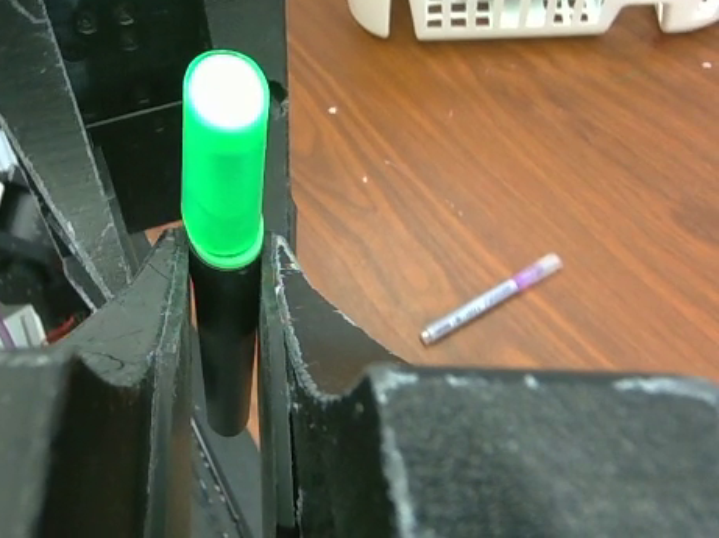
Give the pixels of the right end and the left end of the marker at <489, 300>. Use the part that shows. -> <560, 258> and <421, 339>
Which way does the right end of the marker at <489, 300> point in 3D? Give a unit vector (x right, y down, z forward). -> (0.85, -0.50, 0.16)
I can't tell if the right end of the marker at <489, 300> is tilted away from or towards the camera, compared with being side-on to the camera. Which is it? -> Away from the camera
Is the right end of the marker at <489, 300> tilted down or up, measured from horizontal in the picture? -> Up
